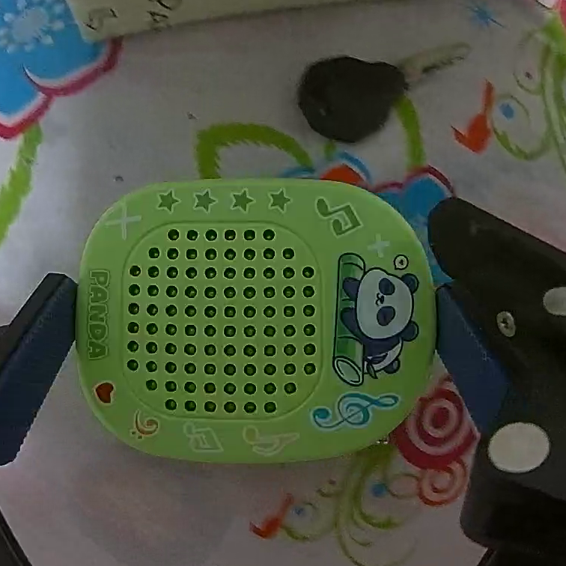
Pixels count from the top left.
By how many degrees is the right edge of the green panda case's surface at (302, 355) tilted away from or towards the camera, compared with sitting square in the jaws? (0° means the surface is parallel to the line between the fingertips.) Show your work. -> Normal (right, down, forward): (0.05, -0.09, -1.00)
Line between the fingertips: (1.00, -0.01, 0.08)
Result: towards the camera by 2°
